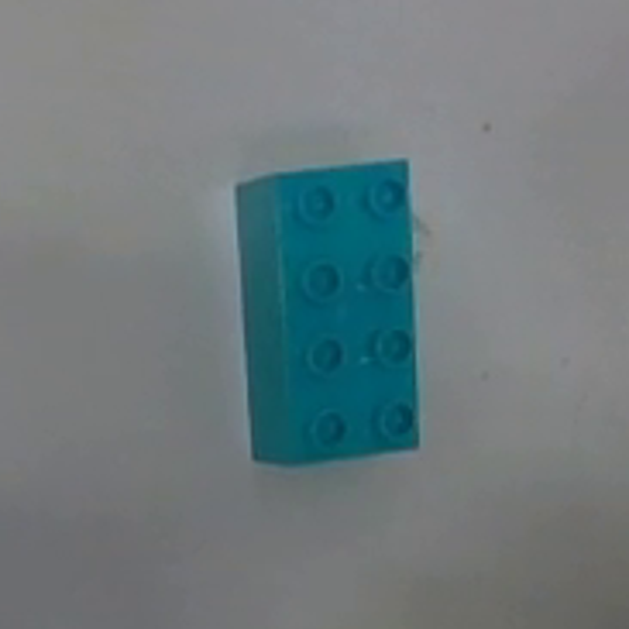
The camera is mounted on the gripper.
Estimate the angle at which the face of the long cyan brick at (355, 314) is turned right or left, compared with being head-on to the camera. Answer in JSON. {"direction": "right", "degrees": 30}
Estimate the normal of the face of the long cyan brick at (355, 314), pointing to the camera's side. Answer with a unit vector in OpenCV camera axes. [0.47, -0.02, -0.88]
